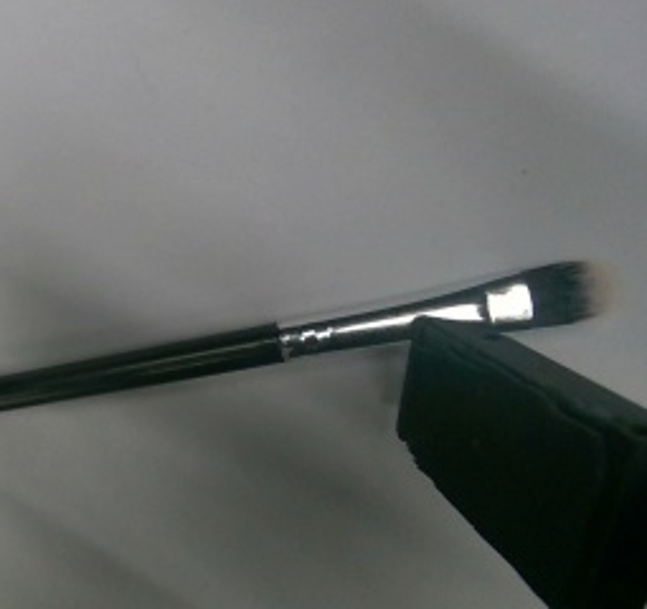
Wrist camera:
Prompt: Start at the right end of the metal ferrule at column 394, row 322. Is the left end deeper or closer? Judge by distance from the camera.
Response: Closer

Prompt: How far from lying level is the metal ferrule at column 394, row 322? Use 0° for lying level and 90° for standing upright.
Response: 0 deg

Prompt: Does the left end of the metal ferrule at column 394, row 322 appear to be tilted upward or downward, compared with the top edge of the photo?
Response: Downward

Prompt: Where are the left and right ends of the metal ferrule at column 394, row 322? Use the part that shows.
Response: column 281, row 347 and column 530, row 291

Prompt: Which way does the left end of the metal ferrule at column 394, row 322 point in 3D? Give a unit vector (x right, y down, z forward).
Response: [-0.96, 0.24, -0.13]

